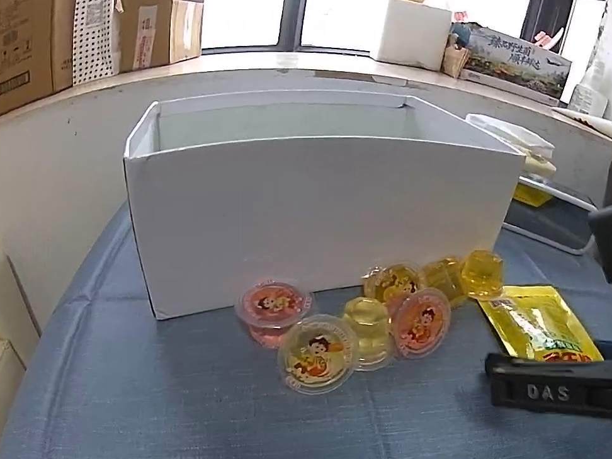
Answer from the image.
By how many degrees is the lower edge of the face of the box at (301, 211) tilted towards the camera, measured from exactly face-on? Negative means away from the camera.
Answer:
-27
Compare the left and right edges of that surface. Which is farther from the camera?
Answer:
right
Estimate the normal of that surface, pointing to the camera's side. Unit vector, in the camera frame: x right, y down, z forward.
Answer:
x=0.27, y=0.48, z=-0.84
